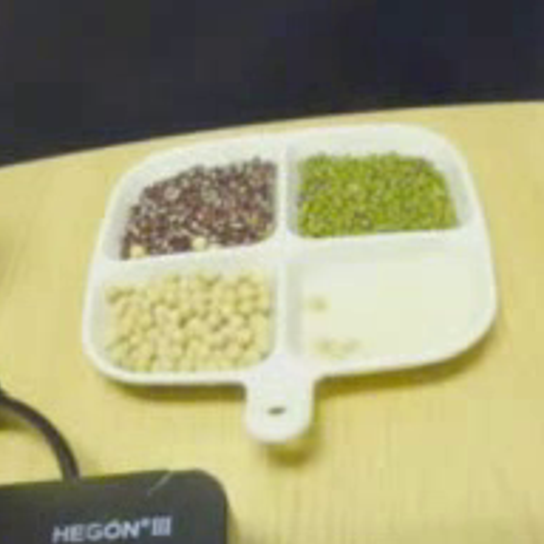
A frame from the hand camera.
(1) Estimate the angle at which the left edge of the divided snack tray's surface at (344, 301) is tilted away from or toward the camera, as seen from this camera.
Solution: 13 degrees away.
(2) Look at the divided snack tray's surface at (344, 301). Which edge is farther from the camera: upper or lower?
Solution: Upper.
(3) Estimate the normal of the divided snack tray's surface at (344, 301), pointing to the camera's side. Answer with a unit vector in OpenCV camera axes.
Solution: x=-0.23, y=-0.72, z=-0.66
